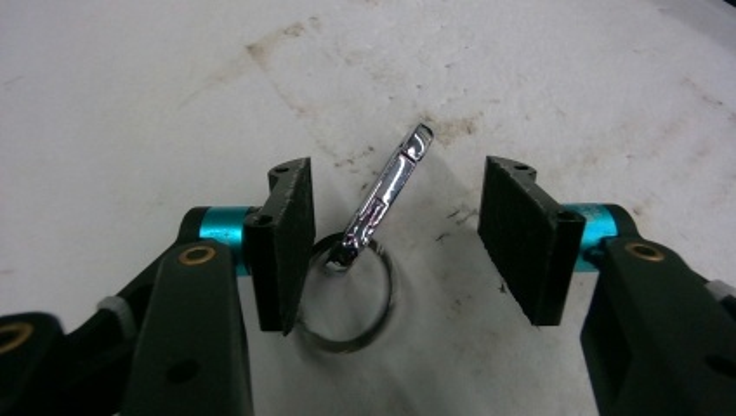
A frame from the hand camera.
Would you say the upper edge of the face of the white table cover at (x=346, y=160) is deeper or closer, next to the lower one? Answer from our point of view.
Deeper.
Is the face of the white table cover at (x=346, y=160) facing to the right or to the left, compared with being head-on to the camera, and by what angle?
To the left by 5°.
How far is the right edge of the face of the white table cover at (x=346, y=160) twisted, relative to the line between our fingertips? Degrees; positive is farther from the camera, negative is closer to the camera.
-2
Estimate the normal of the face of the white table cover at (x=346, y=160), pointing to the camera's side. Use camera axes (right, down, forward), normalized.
[-0.02, -0.44, -0.90]
